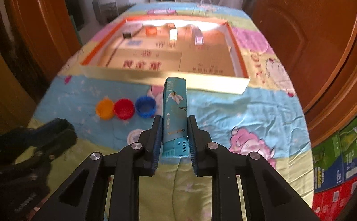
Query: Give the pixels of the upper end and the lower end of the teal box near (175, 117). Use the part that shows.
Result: (173, 77) and (176, 157)
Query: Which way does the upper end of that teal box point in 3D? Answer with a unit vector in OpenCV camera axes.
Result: [-0.04, -0.92, 0.40]
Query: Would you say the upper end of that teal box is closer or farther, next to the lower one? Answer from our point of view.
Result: Farther
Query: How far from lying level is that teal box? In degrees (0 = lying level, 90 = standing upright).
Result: 6 degrees
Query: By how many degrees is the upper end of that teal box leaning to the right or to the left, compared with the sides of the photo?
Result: Left by 2 degrees
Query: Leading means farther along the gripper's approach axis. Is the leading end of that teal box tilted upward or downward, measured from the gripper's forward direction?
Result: Up
